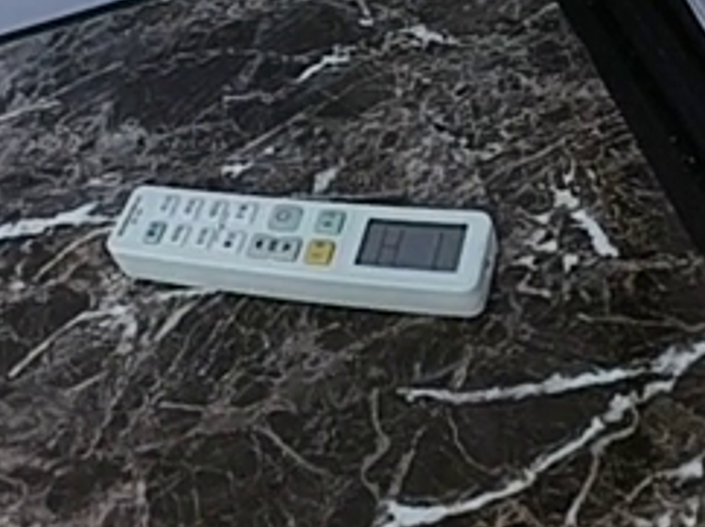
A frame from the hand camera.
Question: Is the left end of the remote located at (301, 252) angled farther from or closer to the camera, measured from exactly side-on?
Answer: Farther

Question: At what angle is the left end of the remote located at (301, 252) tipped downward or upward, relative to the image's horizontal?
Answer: 5 deg up

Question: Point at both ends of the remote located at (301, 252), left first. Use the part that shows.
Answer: (110, 229) and (493, 266)

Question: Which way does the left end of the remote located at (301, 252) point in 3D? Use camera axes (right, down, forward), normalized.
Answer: (-0.95, -0.08, 0.31)

